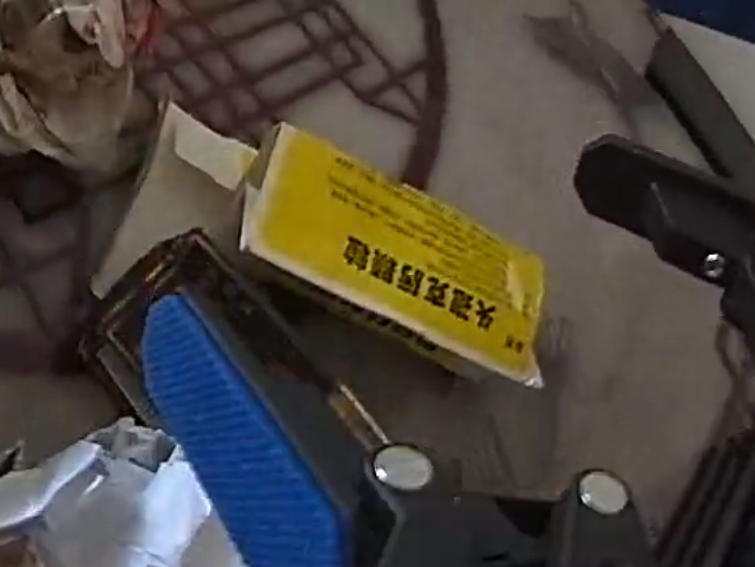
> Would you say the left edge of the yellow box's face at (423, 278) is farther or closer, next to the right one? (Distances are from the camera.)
closer
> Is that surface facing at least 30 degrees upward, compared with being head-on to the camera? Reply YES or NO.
NO
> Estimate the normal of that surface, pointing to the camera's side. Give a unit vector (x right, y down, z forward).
x=0.52, y=-0.24, z=-0.82
